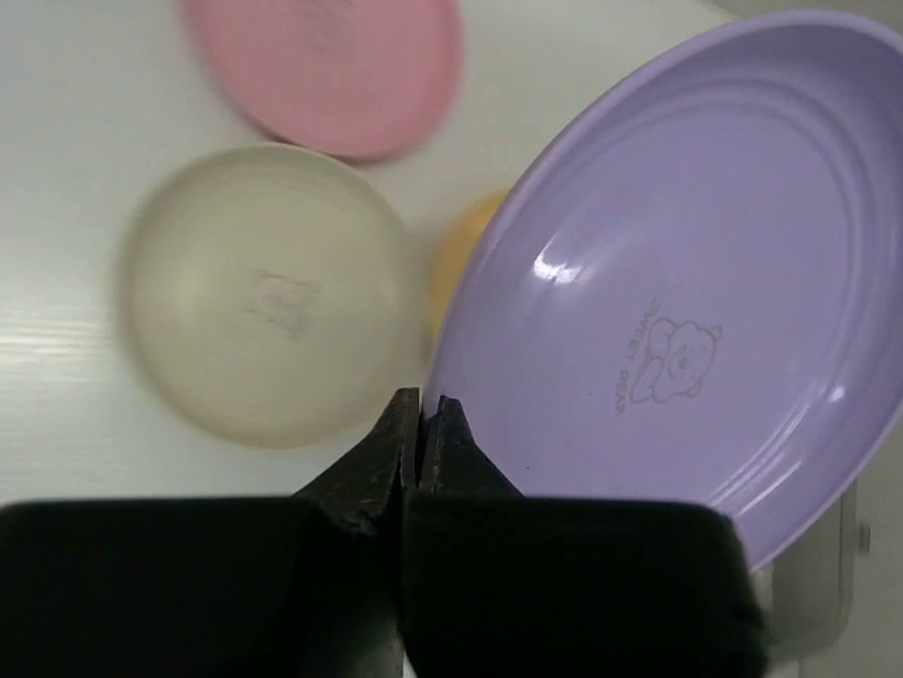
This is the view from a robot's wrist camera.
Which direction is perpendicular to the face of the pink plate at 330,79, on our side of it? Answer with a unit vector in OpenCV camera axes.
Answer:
[0.49, 0.00, -0.87]
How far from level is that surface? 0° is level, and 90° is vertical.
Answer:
1 degree
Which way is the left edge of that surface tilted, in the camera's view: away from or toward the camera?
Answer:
toward the camera
